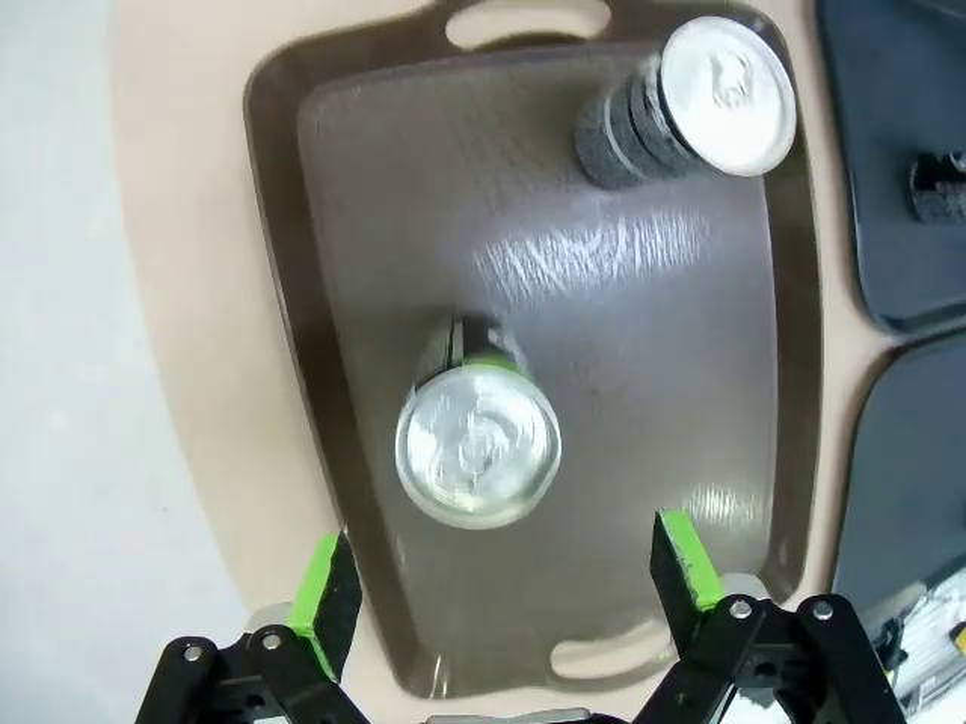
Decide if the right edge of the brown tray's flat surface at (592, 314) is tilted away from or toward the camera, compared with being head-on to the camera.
away from the camera
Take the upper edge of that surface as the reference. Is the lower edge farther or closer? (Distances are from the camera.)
farther
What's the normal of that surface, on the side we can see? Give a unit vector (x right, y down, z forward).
(0.09, 0.24, -0.97)
